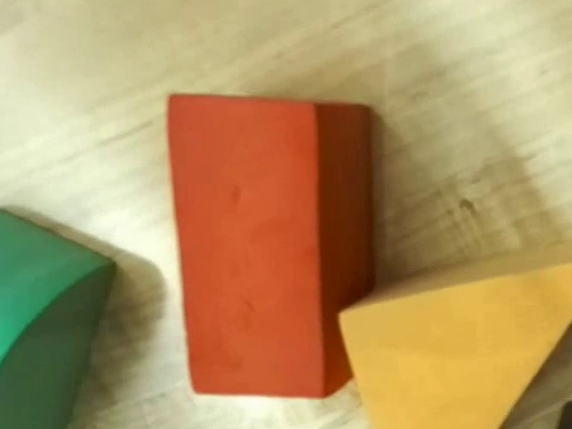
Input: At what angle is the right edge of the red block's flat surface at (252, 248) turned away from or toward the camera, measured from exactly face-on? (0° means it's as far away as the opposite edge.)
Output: Toward by 25 degrees
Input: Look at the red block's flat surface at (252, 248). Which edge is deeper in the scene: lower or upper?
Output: Lower
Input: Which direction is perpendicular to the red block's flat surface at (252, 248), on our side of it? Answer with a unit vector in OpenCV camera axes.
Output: x=-0.39, y=0.13, z=-0.91
